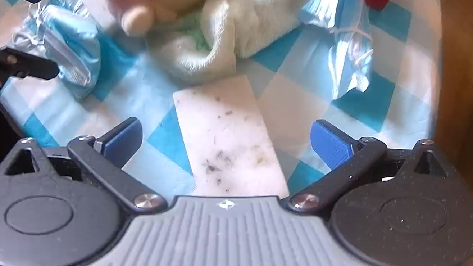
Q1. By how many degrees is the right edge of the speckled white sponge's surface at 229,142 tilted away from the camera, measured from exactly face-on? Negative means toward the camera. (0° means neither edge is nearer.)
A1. 0

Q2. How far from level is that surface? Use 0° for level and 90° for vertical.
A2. 1 degree.

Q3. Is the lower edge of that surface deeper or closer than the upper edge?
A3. Closer.

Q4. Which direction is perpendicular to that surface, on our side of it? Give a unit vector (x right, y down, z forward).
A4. (0.03, -0.23, -0.97)

